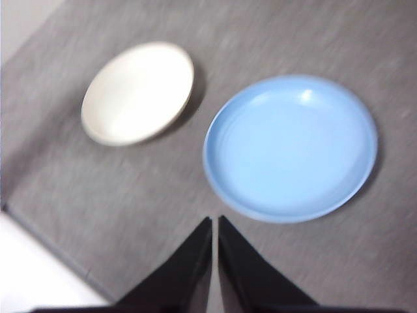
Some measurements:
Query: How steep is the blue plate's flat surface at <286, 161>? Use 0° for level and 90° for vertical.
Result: 2 degrees
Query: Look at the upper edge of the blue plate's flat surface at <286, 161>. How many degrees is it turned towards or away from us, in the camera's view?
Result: 24 degrees away from us
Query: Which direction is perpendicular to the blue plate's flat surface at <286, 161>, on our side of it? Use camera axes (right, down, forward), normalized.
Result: [-0.31, -0.42, -0.85]
